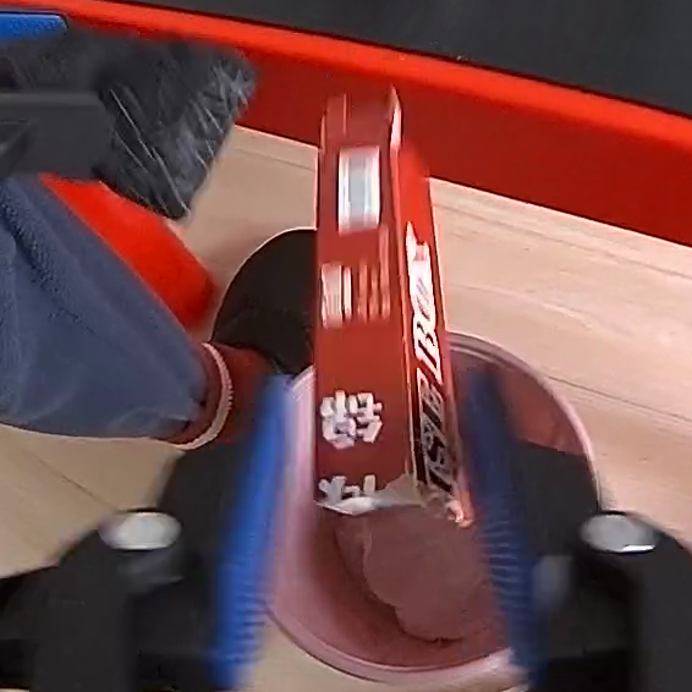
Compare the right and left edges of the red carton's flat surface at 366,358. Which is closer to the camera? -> The right edge.
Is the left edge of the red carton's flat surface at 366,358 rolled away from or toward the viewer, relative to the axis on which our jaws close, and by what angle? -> Away from the viewer by 15°.
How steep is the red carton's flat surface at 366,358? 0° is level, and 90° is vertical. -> 5°.
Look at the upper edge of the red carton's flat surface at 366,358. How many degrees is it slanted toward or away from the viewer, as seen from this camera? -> Away from the viewer by 23°.
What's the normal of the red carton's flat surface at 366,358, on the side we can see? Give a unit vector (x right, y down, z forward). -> x=-0.29, y=-0.39, z=-0.87
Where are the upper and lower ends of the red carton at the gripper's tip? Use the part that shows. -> 366,95 and 390,527
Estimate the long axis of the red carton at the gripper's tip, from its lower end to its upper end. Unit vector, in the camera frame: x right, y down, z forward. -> x=-0.03, y=-0.91, z=0.41
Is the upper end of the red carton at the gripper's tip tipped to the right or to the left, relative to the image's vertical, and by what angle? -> To the left by 3°.
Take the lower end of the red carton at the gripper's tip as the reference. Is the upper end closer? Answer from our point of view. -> No.
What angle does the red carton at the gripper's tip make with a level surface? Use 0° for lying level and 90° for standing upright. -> 2°.
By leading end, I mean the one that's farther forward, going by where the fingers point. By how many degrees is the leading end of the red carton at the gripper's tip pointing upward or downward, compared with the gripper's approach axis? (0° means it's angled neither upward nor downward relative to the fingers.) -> Upward by 40°.
